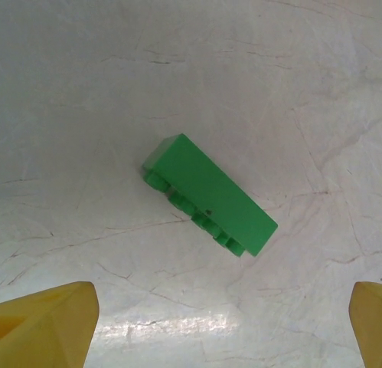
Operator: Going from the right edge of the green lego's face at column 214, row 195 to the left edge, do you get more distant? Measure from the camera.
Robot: nope
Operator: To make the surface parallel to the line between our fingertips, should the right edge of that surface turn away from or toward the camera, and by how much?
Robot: turn it toward the camera by 24 deg
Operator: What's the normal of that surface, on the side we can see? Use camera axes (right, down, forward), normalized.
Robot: (0.31, 0.05, -0.95)
